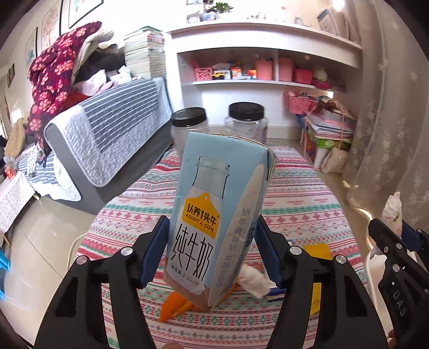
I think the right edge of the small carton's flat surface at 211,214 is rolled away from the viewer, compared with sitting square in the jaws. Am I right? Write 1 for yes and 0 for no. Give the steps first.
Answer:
Normal (right, down, forward): [-0.50, -0.03, -0.87]
Line between the fingertips: [1.00, 0.01, 0.03]
Result: 0
